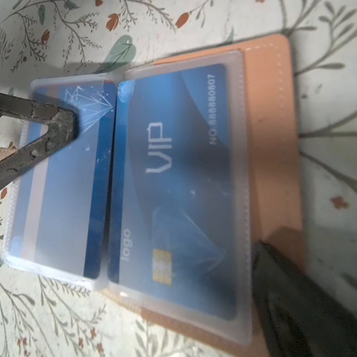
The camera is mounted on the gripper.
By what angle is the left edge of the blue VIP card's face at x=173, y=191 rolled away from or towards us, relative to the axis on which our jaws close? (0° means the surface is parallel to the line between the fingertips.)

Away by 36 degrees.

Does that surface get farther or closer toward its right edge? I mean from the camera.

Closer.

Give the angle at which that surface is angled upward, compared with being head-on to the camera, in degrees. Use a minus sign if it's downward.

0

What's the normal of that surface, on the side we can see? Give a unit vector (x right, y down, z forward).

(-0.39, -0.04, -0.92)

